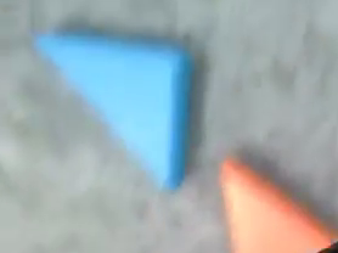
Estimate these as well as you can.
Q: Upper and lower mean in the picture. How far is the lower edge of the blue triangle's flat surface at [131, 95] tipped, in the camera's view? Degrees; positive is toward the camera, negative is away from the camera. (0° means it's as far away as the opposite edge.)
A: -6
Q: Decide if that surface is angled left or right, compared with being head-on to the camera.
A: left
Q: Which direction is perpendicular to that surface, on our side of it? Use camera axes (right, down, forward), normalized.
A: x=-0.31, y=0.15, z=-0.94
